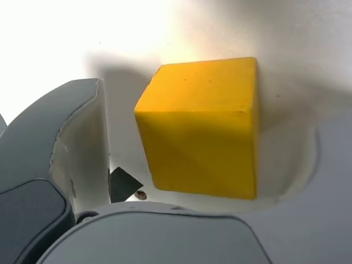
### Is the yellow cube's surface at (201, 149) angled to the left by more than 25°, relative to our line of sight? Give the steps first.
Normal (right, down, forward): (-0.24, 0.57, -0.79)
Result: nope

